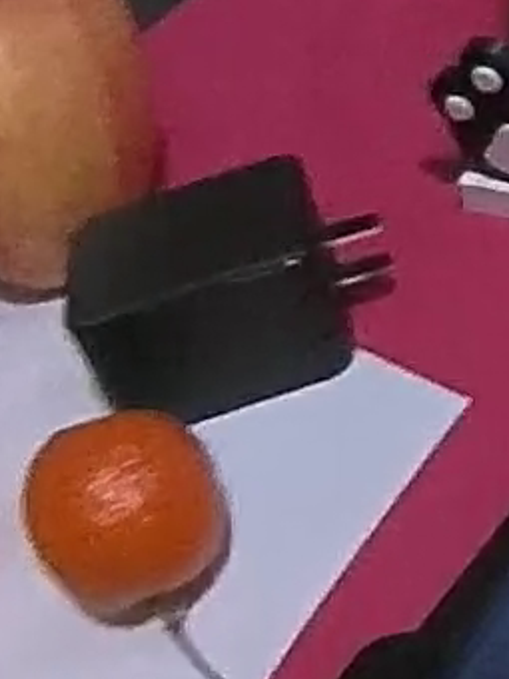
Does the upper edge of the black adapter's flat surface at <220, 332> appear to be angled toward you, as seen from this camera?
Yes
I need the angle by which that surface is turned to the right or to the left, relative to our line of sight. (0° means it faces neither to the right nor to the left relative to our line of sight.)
Right by 3 degrees
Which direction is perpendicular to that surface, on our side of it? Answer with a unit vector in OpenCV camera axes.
(0.06, 0.64, -0.77)
